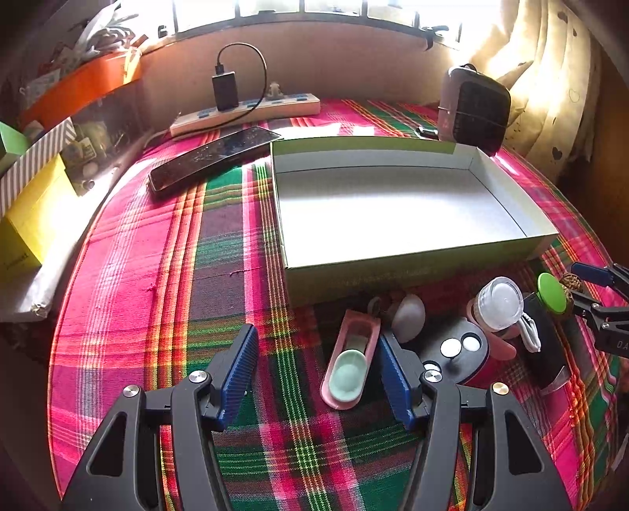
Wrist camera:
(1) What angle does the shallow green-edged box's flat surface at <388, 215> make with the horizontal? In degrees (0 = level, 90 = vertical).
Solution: 1 degree
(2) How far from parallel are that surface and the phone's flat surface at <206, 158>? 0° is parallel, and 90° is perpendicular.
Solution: 2 degrees
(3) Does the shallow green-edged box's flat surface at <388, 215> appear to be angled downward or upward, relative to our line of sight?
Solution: up
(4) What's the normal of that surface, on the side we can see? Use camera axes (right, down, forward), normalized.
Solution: [0.01, -0.63, -0.78]
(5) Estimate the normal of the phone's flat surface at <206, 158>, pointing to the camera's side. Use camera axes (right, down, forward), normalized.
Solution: [-0.01, -0.65, -0.76]
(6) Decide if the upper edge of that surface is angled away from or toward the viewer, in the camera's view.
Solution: away
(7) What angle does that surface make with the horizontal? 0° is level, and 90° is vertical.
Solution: 1 degree
